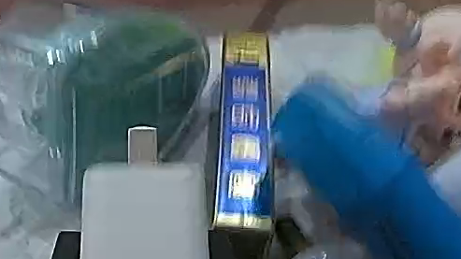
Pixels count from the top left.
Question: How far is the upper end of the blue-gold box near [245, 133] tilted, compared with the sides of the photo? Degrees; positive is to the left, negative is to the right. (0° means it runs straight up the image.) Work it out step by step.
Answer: Ends: upper [245, 33]; lower [242, 234]
Result: -1

